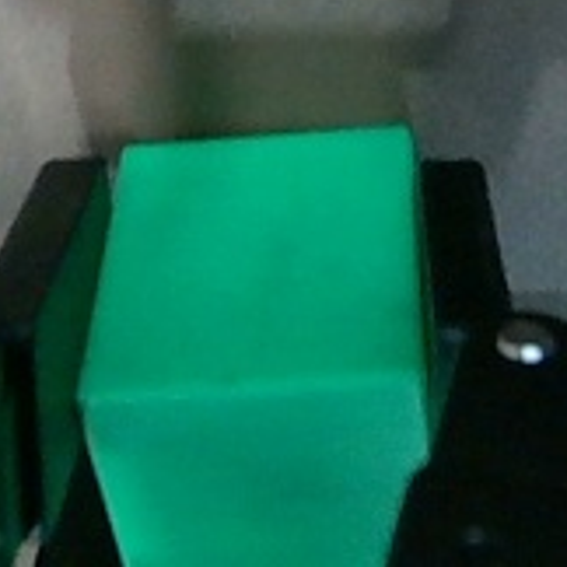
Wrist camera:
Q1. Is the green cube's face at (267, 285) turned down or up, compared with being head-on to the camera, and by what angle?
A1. 39 degrees up.

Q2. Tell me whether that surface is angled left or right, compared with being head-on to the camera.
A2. Left.

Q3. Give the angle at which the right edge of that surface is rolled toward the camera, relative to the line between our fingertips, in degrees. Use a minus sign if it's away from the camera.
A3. 4

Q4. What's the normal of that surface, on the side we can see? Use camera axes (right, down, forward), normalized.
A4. [-0.12, -0.63, -0.77]

